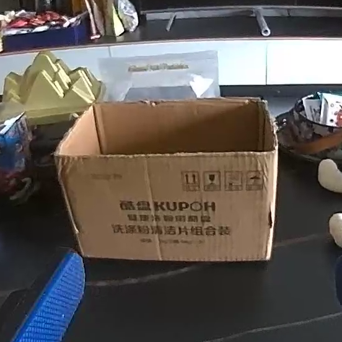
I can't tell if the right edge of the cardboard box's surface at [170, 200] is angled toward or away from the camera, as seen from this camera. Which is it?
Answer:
Toward the camera
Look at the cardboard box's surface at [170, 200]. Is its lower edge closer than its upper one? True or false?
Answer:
False
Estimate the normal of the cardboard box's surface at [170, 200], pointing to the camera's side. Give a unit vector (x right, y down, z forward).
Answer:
[-0.13, 0.55, -0.83]
